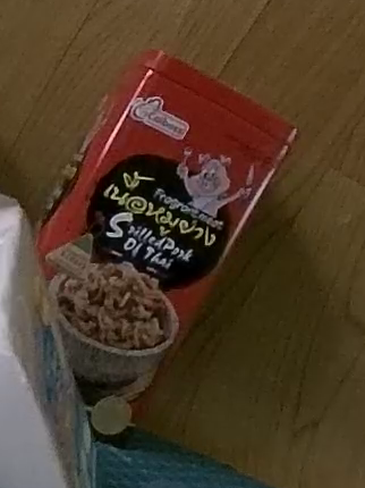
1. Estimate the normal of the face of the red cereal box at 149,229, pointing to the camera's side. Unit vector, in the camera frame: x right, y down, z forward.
(0.21, 0.14, -0.97)
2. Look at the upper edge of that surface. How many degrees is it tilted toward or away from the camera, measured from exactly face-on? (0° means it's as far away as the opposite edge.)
Toward by 7 degrees.
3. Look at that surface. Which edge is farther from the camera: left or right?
Right.
